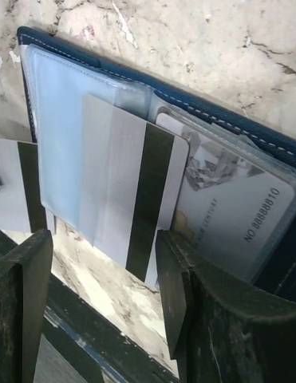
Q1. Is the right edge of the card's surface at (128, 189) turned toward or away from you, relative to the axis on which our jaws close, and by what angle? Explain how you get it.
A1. Normal (right, down, forward): [-0.62, 0.39, -0.68]
Line between the fingertips: [1.00, -0.01, 0.09]
Result: toward me by 43°

